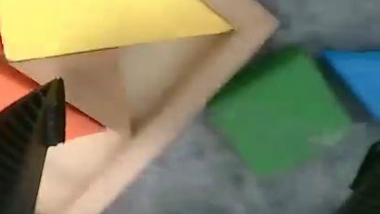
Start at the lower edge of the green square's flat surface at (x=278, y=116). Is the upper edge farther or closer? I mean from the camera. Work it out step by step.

Normal (right, down, forward): (0.22, 0.50, -0.84)
Result: closer

